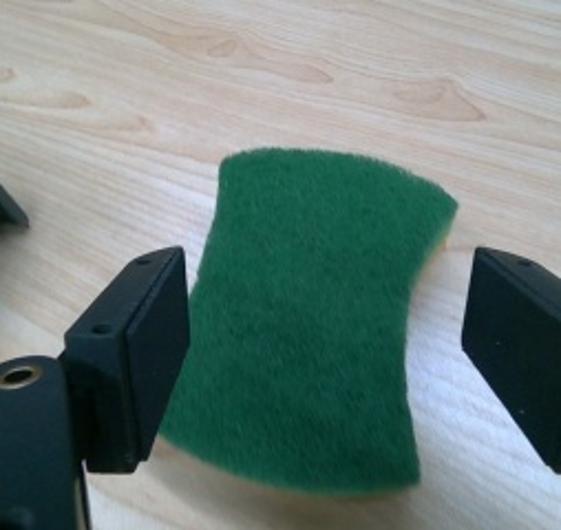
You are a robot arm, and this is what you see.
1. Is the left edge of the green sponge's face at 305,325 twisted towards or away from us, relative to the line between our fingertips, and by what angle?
3 deg away from us
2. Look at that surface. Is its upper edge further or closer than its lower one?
further
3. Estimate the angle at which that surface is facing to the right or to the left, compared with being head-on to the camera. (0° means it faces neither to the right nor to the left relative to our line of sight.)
1 deg to the left
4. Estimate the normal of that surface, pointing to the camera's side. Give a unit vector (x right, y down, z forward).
(-0.06, -0.48, -0.87)
